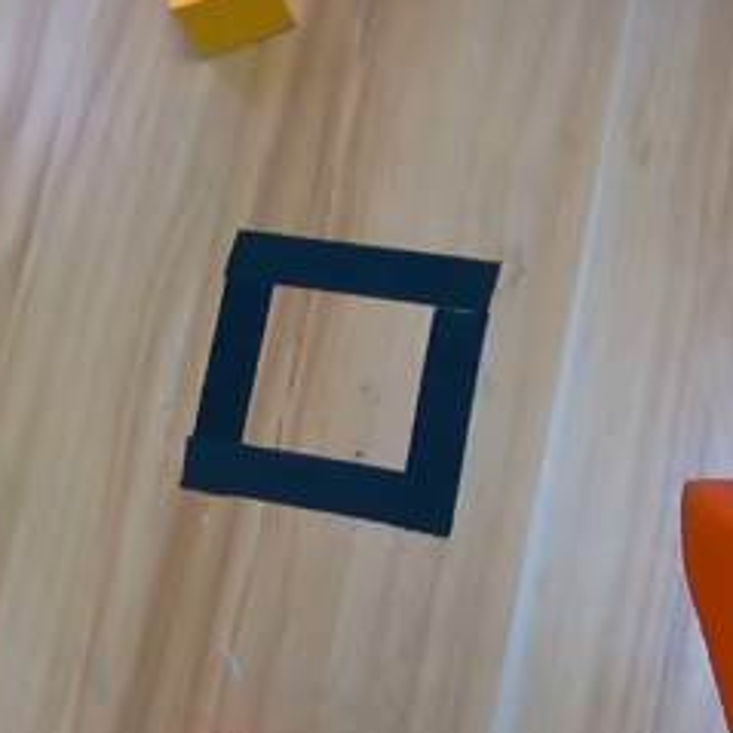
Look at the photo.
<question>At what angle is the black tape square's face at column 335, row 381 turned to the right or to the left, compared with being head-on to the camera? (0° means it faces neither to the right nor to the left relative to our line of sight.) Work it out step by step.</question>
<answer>Normal (right, down, forward): x=-0.20, y=-0.25, z=-0.95
Result: Left by 13 degrees.</answer>
